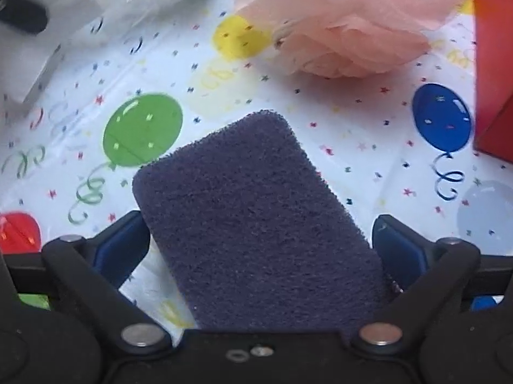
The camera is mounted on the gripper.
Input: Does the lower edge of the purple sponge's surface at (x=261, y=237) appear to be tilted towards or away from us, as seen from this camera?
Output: towards us
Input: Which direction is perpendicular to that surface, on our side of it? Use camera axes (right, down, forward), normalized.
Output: [0.04, -0.36, -0.93]
